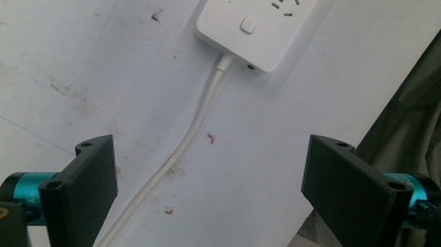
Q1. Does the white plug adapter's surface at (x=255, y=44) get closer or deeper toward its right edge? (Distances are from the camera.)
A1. Deeper

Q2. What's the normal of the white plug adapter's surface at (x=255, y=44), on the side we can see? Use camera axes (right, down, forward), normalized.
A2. (0.13, 0.08, -0.99)

